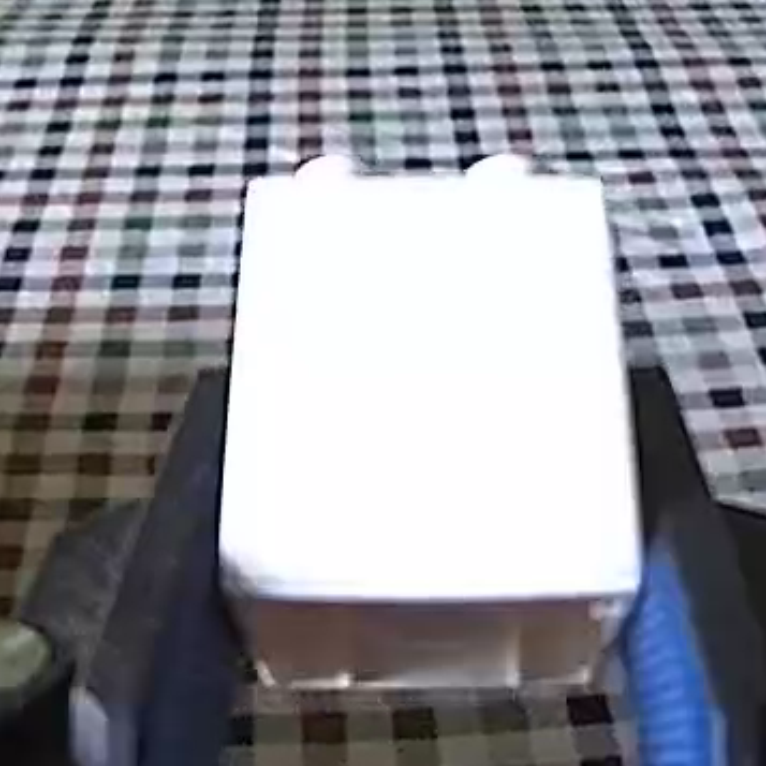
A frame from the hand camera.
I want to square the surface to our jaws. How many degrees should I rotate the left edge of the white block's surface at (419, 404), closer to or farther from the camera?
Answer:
turn it 2 degrees closer to the camera
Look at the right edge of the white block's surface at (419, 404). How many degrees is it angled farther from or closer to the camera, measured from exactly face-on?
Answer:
2 degrees closer to the camera
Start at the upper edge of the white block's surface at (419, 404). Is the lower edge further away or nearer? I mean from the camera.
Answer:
nearer
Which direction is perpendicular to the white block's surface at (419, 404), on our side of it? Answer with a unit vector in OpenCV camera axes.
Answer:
[-0.05, -0.40, -0.91]
